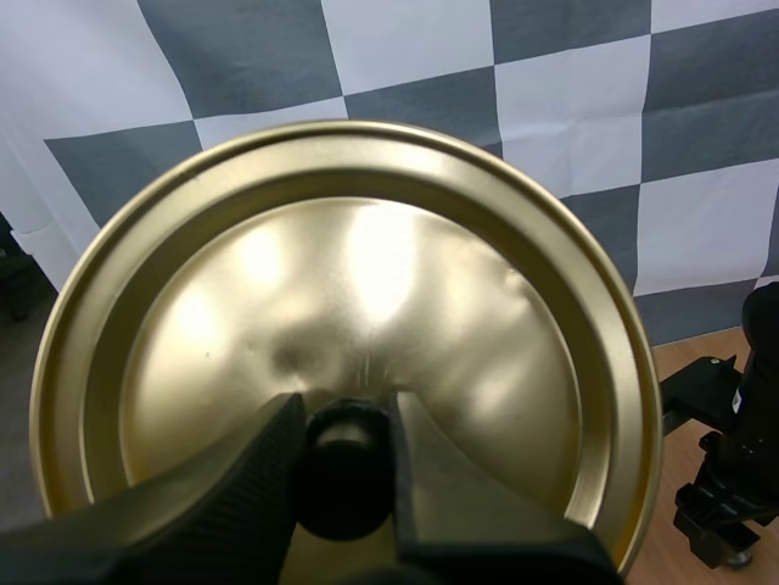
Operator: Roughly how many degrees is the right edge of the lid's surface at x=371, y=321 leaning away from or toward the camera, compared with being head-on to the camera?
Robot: 4° toward
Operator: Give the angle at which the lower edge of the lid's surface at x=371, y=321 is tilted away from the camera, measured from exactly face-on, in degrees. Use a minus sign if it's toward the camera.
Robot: 4
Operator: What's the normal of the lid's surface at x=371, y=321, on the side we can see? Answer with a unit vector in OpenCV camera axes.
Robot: [-0.03, 0.01, -1.00]
